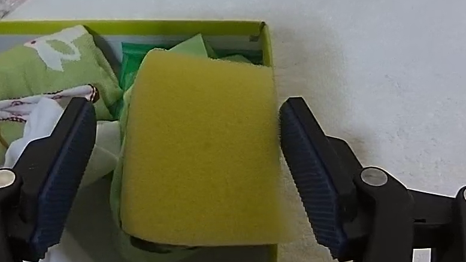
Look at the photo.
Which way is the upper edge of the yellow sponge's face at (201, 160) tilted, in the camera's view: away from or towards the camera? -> away
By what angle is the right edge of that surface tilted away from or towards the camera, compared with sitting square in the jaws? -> 1 degree towards
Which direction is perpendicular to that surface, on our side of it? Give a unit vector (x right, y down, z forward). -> x=0.10, y=-0.29, z=-0.95
